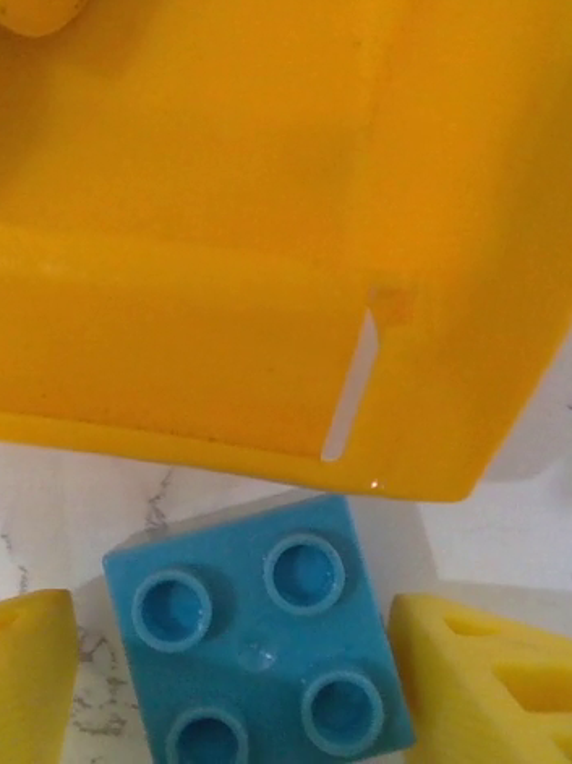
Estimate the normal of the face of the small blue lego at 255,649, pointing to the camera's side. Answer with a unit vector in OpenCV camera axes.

x=0.04, y=-0.08, z=-1.00

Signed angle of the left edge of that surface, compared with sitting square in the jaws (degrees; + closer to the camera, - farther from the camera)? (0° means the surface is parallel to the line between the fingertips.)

-2

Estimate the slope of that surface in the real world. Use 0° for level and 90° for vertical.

1 deg

